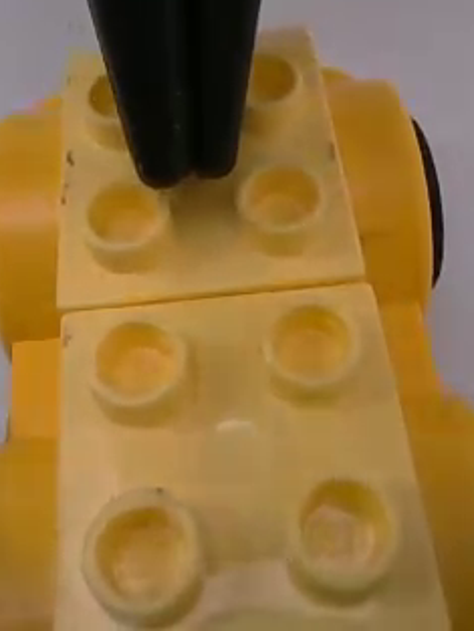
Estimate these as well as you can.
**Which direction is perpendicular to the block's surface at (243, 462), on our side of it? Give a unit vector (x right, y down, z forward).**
x=-0.08, y=-0.42, z=-0.91

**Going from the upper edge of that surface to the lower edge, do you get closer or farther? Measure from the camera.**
closer

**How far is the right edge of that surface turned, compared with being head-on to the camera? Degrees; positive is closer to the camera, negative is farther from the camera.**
4

